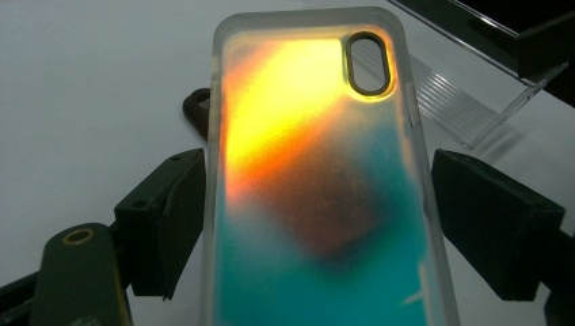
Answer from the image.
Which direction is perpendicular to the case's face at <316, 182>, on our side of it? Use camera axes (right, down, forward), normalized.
[-0.03, -0.30, -0.95]

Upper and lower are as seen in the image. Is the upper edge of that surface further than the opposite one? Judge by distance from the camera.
yes

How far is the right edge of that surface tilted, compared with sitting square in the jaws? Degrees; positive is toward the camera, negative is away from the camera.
2

